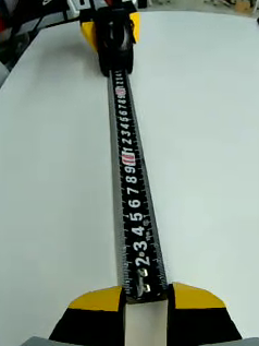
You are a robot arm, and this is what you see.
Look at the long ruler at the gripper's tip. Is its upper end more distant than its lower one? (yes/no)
Yes.
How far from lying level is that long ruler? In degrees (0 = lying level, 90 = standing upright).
3°.
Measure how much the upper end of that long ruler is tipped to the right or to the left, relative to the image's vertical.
7° left.
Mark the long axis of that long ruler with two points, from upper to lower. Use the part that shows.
x=117, y=69 and x=147, y=302
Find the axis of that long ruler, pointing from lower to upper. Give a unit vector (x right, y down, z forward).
x=-0.09, y=-0.76, z=0.64
